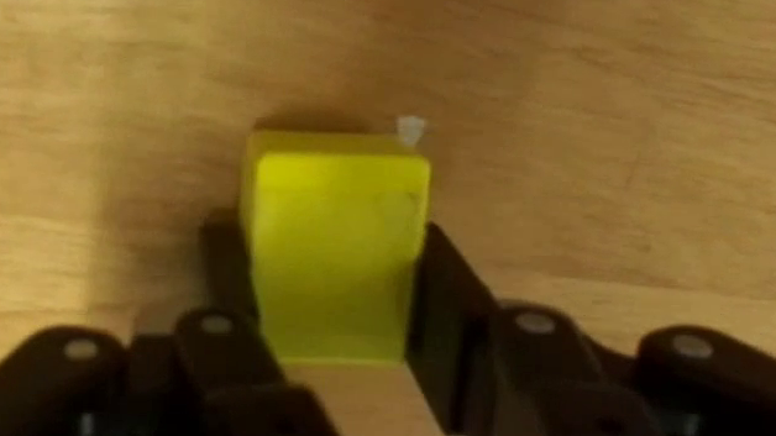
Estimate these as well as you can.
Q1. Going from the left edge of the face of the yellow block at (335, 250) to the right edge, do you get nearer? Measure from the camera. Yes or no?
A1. no

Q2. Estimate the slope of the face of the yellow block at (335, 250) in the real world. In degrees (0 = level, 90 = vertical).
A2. 6°

